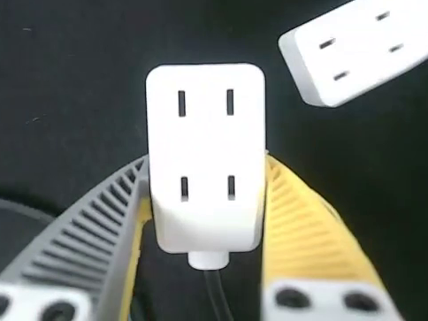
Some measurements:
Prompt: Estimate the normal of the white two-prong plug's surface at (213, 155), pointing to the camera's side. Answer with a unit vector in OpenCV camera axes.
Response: (0.02, 0.28, -0.96)

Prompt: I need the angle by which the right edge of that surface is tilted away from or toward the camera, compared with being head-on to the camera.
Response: away from the camera by 1°

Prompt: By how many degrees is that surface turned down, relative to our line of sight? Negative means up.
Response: 16

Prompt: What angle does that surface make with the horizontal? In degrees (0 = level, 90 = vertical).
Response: 3°

